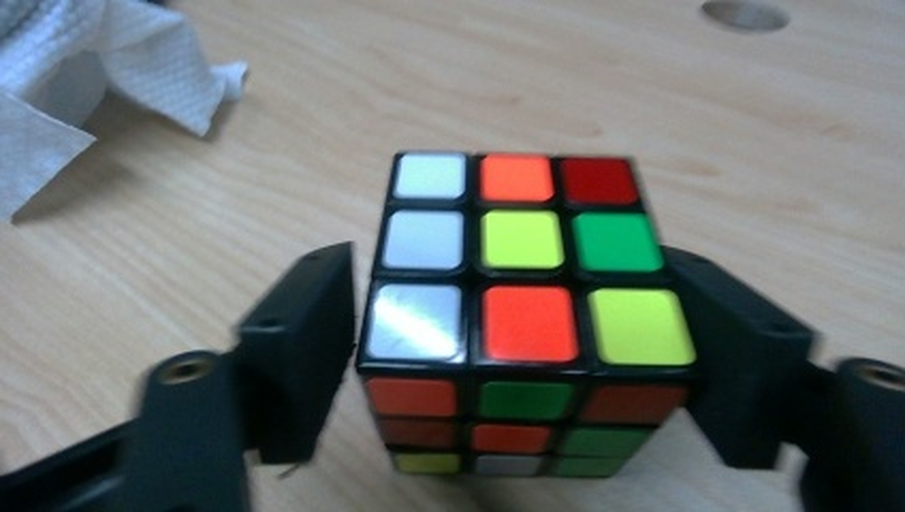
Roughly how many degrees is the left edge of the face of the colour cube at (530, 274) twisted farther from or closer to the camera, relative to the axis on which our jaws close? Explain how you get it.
Normal (right, down, forward): (0.00, -0.63, -0.78)
Line between the fingertips: (1.00, 0.01, 0.01)
Result: farther by 1°
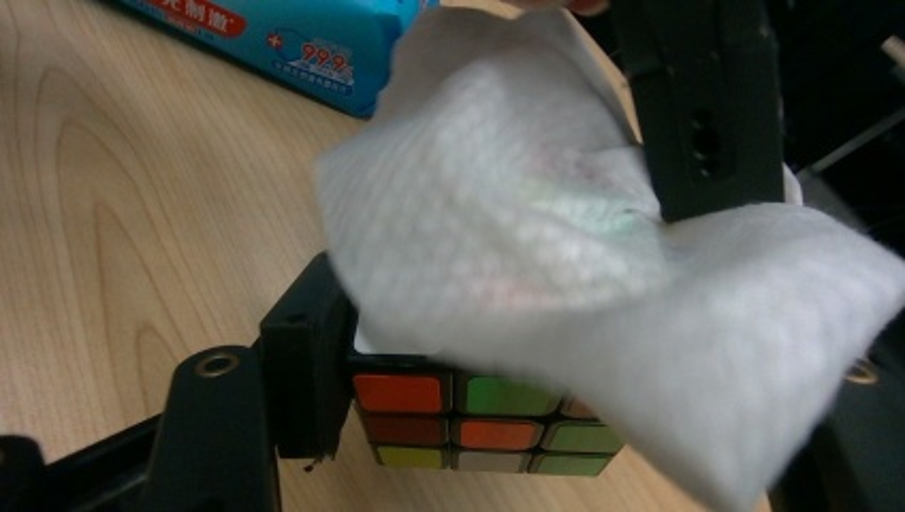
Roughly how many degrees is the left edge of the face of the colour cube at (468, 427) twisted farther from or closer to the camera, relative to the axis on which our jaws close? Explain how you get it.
Normal (right, down, forward): (-0.03, 0.67, -0.74)
Line between the fingertips: (1.00, 0.01, 0.01)
Result: farther by 2°
